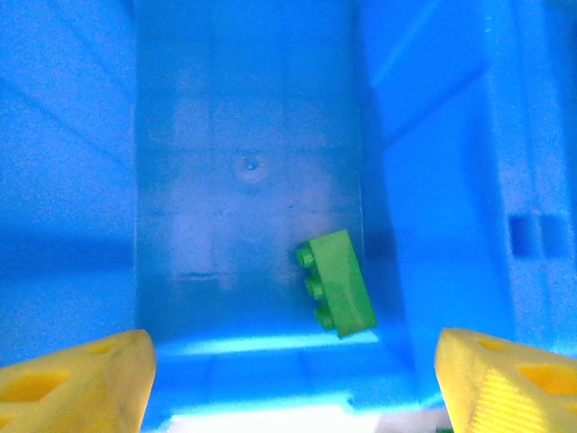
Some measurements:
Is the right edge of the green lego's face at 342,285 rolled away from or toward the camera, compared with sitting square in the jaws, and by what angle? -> away by 2°
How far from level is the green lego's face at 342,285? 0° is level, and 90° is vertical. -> 6°
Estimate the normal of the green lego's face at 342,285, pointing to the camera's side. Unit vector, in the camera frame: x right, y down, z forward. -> x=0.02, y=-0.14, z=-0.99
